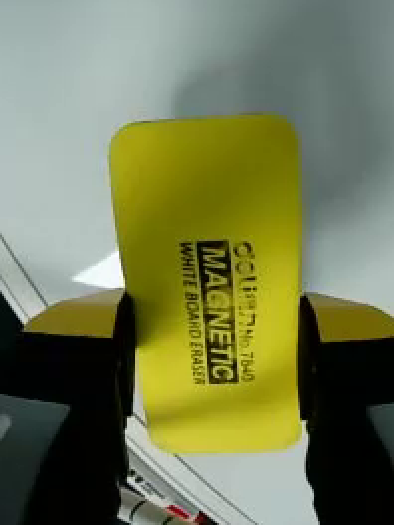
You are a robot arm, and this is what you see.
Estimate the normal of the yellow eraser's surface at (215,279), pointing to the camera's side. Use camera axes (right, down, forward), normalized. x=-0.09, y=0.34, z=-0.94
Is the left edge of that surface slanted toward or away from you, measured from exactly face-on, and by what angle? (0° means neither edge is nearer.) away from me by 3°
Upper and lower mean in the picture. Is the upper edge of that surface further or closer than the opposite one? closer
